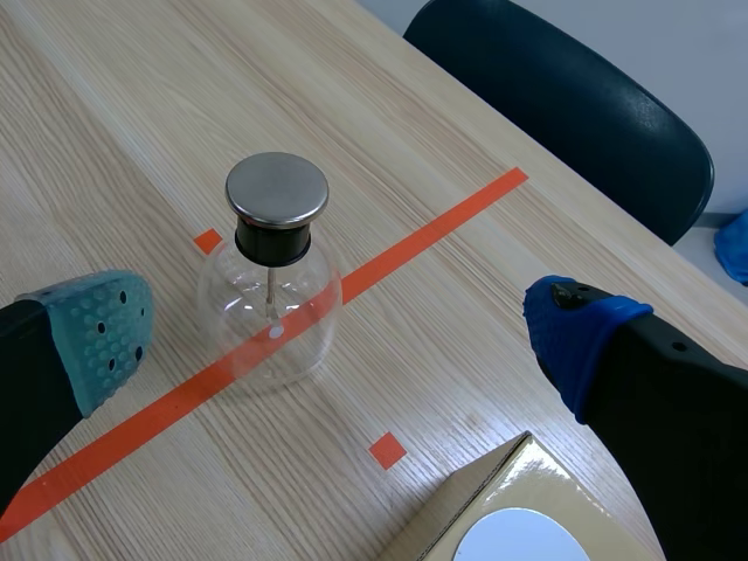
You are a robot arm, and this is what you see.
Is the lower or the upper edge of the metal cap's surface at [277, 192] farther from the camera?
upper
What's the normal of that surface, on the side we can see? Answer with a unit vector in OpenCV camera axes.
x=0.17, y=-0.55, z=-0.82
